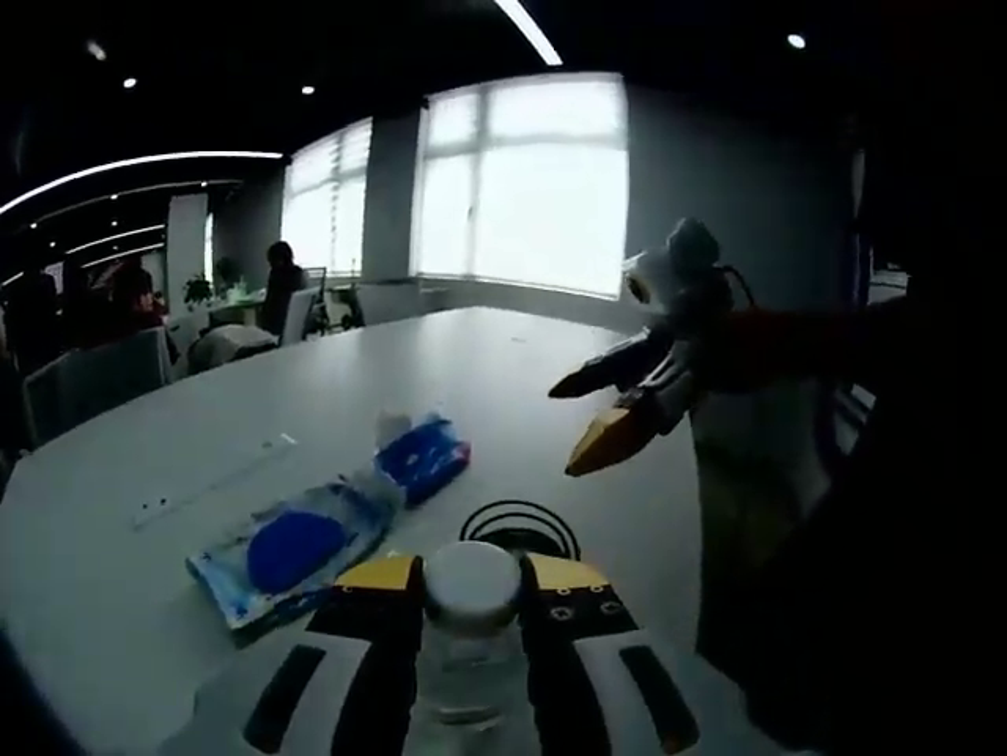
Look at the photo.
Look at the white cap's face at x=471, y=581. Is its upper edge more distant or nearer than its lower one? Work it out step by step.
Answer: Normal (right, down, forward): (0.01, -0.94, -0.35)
Result: more distant
